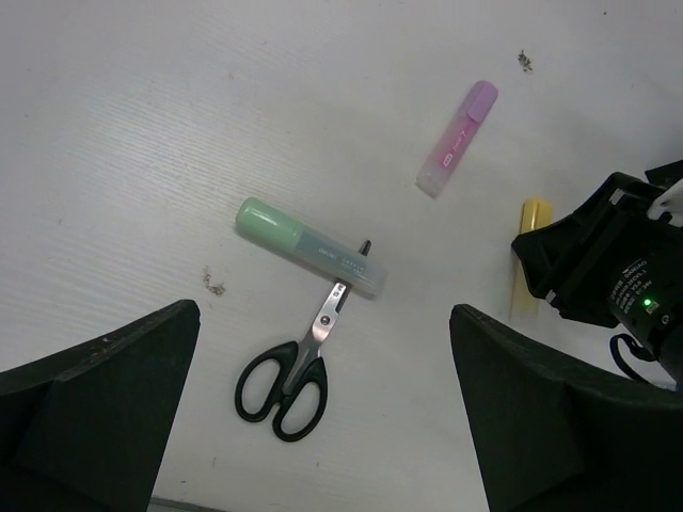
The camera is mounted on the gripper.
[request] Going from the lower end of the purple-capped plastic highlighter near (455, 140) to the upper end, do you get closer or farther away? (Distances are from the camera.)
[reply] Farther away
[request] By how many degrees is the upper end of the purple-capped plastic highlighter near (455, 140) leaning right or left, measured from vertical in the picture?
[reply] 31 deg right
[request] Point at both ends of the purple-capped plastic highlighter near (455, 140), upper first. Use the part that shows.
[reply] (490, 83) and (424, 191)
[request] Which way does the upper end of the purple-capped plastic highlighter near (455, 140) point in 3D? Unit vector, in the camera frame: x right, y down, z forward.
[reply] x=0.53, y=-0.83, z=0.20
